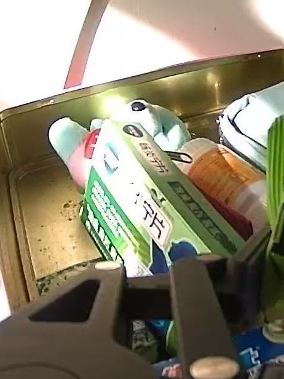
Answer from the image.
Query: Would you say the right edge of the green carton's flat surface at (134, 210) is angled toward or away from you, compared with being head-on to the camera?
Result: Toward
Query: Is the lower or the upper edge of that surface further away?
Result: Lower
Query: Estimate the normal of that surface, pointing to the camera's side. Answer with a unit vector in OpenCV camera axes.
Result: (-0.83, 0.08, -0.55)
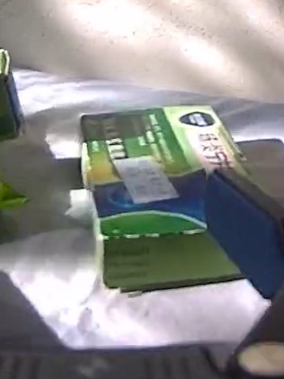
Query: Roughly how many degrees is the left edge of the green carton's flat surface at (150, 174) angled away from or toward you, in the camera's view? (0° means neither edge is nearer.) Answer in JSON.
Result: {"direction": "toward", "degrees": 1}
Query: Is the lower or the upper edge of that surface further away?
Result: Upper
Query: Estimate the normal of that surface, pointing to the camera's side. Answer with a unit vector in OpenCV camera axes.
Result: (0.01, -0.85, -0.53)
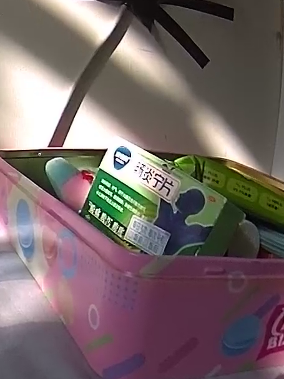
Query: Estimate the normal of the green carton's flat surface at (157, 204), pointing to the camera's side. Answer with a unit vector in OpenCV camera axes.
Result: (-0.65, -0.29, -0.71)
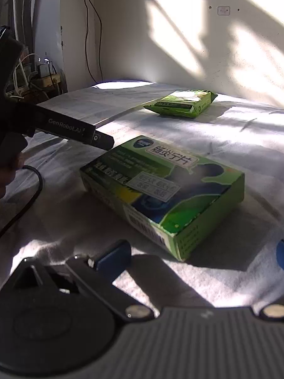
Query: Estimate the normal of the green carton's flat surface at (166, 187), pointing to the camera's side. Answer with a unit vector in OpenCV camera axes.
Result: (-0.20, -0.77, -0.61)
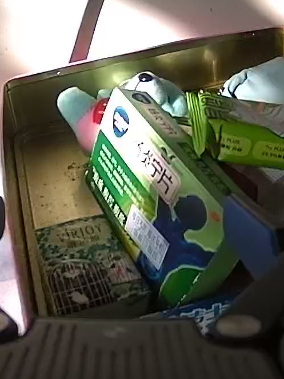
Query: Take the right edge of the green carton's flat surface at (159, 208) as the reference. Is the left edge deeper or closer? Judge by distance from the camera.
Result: Deeper
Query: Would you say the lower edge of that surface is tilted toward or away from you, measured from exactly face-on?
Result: Away
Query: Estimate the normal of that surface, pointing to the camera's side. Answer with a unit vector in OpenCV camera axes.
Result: (-0.81, 0.08, -0.58)
